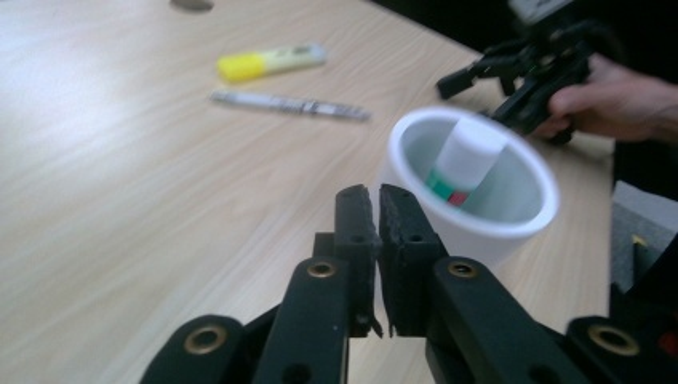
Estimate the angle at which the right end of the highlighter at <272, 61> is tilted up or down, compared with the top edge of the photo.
Up by 11°.

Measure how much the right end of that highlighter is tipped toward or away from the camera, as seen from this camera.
Away by 31°.

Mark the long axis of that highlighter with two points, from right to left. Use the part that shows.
<325, 51> and <218, 72>

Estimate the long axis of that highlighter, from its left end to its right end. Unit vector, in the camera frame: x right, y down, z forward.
[0.75, -0.37, 0.55]

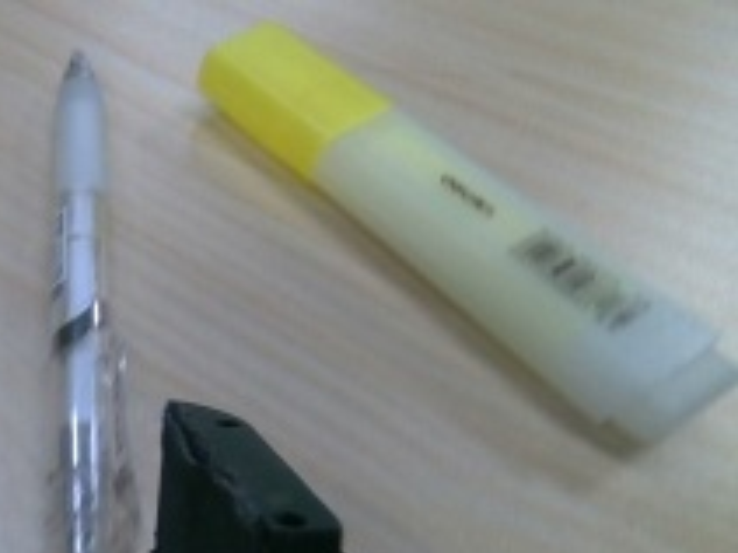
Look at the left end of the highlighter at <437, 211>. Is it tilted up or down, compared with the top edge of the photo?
Up.

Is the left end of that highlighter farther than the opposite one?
Yes.

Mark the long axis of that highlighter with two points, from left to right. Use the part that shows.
<218, 39> and <693, 413>

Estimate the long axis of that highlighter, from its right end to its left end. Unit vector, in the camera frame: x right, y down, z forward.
[-0.68, -0.67, 0.30]

